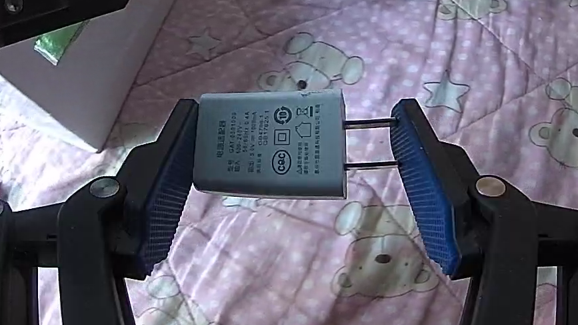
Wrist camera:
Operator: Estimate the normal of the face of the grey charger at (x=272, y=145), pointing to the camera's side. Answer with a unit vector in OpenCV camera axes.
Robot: [-0.12, -0.11, -0.99]
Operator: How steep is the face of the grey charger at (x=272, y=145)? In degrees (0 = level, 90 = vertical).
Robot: 15 degrees
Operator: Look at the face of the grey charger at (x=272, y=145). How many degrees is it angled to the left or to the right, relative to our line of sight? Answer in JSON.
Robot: {"direction": "left", "degrees": 9}
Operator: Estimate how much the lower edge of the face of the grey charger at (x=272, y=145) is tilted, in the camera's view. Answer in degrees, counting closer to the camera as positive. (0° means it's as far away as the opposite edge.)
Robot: 9
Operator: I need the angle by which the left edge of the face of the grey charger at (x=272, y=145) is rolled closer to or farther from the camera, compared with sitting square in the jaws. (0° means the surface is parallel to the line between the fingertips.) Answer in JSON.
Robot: {"direction": "farther", "degrees": 6}
